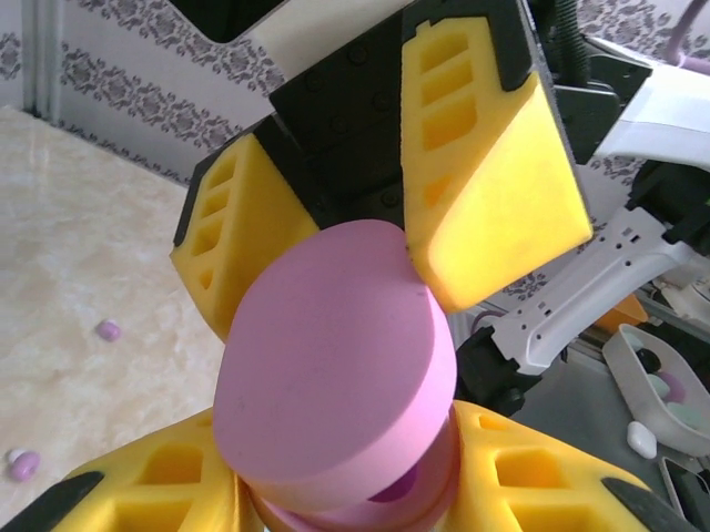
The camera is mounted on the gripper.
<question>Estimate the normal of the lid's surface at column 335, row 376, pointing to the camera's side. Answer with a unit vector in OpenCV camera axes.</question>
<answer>(-0.44, -0.60, -0.67)</answer>
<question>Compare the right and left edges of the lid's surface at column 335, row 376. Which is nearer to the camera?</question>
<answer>Right.</answer>
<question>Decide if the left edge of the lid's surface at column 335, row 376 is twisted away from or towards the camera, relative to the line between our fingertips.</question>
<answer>Away.</answer>
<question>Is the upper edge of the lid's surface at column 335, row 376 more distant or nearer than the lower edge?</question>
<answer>More distant.</answer>
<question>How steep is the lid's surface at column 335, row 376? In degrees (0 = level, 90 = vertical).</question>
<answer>51°.</answer>
